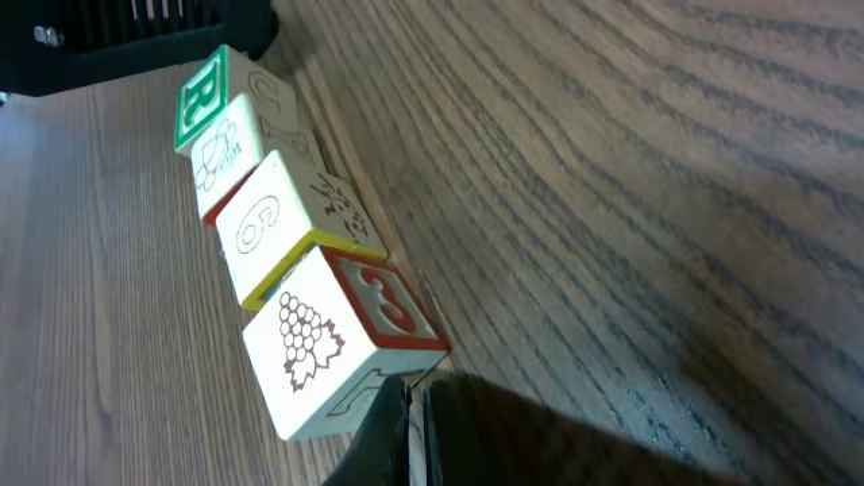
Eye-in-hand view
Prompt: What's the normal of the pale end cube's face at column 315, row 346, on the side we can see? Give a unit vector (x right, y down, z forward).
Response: (-0.52, -0.25, -0.82)

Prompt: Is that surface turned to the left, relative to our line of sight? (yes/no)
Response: yes

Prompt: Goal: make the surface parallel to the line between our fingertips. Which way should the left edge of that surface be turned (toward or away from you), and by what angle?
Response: turn it toward me by 31 degrees

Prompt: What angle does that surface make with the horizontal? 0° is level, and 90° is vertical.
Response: 1 degree

